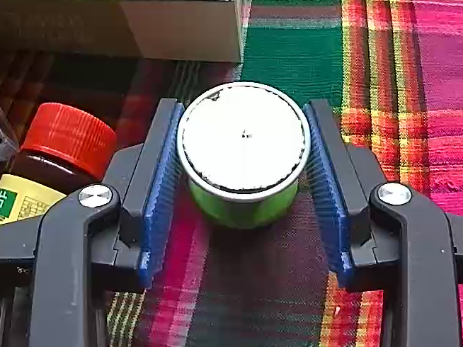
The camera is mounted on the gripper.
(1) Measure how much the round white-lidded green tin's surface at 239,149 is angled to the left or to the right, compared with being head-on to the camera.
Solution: 3° left
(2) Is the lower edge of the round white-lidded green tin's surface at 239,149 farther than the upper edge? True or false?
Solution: False
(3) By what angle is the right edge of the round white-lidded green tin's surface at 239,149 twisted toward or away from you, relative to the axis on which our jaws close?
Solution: 3° toward
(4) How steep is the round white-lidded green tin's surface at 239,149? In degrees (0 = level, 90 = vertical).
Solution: 1°
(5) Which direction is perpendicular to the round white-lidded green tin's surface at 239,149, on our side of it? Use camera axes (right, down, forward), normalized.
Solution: (-0.07, -0.35, -0.93)
